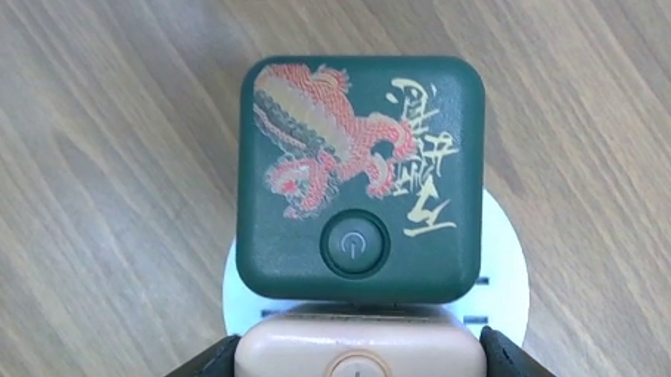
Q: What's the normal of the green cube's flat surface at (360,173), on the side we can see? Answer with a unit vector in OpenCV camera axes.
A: (-0.10, -0.13, -0.99)
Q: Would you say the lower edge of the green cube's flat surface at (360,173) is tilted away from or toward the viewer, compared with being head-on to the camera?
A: toward
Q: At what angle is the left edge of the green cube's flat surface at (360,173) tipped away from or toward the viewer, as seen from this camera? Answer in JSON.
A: {"direction": "away", "degrees": 4}
